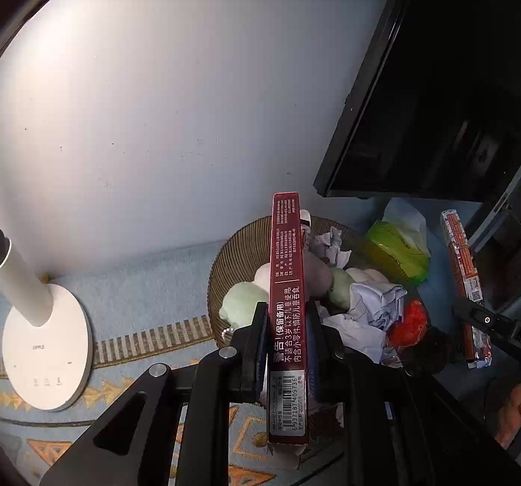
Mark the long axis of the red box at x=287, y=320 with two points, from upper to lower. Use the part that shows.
x=286, y=192 and x=288, y=446
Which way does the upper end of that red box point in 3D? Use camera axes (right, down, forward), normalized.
[0.06, -0.79, 0.61]
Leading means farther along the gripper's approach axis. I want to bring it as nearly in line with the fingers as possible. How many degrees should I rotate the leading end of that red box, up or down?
Turn it down by 38 degrees
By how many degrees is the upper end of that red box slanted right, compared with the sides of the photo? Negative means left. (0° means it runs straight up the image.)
0
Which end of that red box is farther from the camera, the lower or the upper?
Upper
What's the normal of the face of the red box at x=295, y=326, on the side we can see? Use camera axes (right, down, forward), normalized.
[-0.25, -0.61, -0.76]
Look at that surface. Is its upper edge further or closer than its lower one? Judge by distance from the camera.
Further
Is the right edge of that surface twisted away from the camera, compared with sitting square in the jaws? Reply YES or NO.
NO
